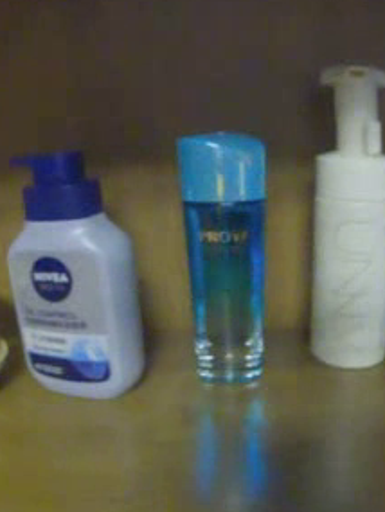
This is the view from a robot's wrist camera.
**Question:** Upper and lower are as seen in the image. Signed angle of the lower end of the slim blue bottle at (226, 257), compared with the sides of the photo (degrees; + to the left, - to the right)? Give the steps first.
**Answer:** Ends: lower (233, 382); upper (217, 133)
Result: -4

